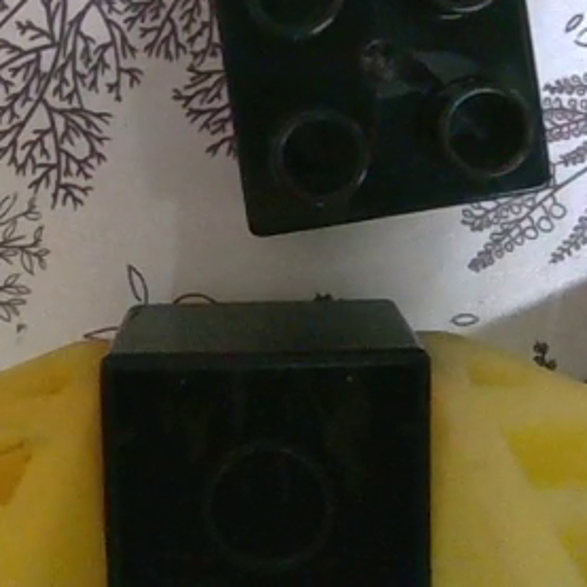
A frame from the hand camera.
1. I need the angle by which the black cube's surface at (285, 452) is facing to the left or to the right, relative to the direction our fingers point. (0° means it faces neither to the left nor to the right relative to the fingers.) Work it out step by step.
Normal (right, down, forward): (-0.02, 0.28, -0.96)
Fingers: (-0.04, -0.65, 0.76)
Result: 3° to the left
